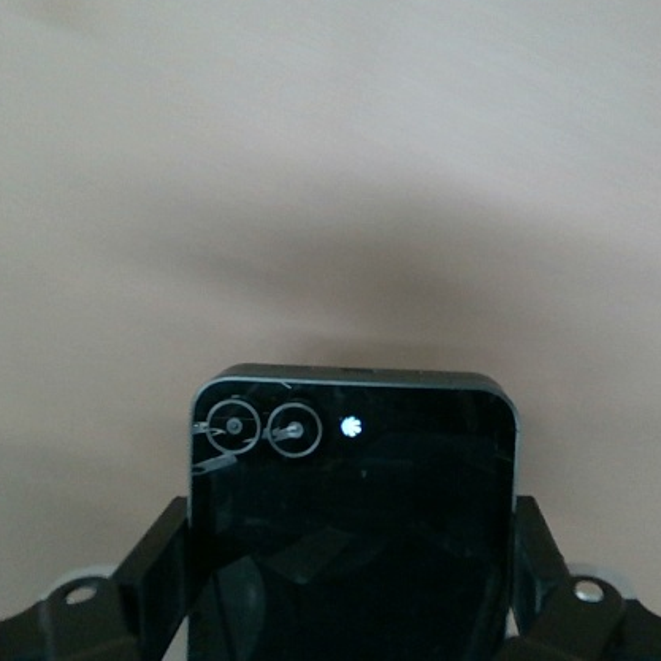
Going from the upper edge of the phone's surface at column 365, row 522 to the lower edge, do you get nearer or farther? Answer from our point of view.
Farther

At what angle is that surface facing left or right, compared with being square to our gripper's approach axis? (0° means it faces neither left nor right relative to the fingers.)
2° right

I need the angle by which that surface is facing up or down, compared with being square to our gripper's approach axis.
4° up

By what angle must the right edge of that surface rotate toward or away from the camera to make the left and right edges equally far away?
Turn it 1° away from the camera

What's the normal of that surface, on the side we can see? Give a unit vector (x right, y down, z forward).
x=-0.07, y=0.08, z=-0.99

